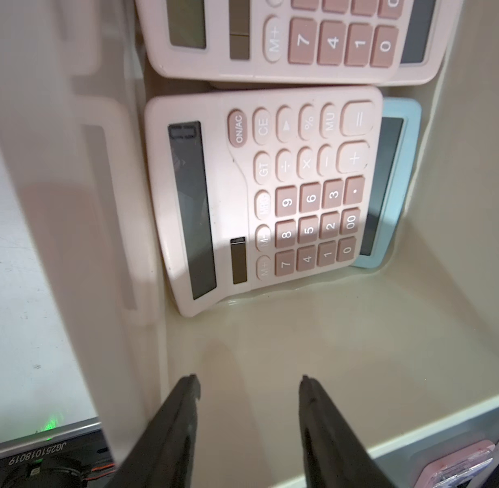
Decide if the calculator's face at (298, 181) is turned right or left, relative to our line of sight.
right

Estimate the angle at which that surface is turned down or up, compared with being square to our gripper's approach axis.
0°

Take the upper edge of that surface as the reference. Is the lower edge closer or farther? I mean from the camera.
farther

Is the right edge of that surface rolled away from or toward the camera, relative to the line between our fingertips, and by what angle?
19° away

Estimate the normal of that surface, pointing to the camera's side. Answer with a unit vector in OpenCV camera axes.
[0.34, 0.44, -0.83]

